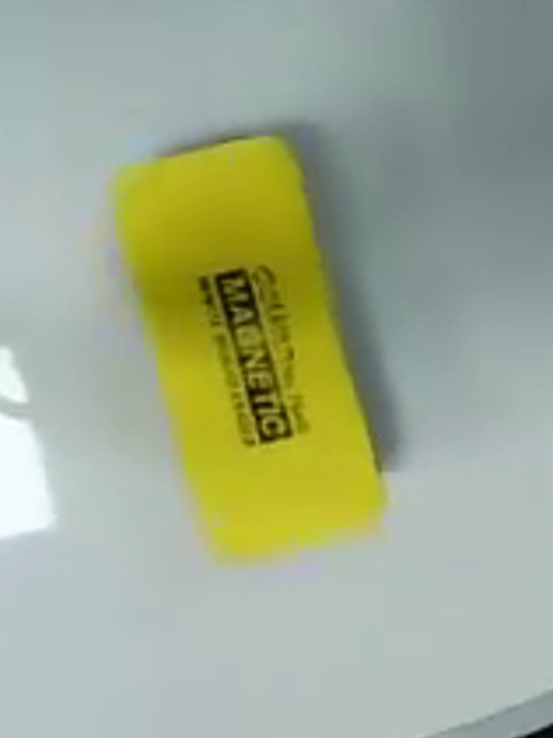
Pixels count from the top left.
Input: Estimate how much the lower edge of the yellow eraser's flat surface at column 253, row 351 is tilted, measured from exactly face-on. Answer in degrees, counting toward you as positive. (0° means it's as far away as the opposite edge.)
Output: -7
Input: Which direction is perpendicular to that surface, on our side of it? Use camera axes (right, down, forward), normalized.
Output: x=0.06, y=0.14, z=-0.99
